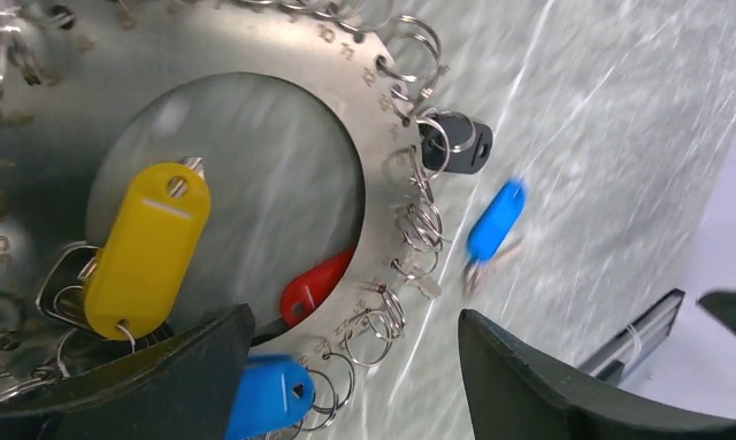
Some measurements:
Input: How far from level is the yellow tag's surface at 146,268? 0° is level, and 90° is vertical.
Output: 3°
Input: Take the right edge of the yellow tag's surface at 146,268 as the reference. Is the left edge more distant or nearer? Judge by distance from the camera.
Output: nearer
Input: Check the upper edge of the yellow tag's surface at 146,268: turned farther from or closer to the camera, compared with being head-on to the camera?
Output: closer
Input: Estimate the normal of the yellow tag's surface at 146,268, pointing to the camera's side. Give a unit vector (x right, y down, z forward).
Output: x=0.61, y=0.29, z=-0.74
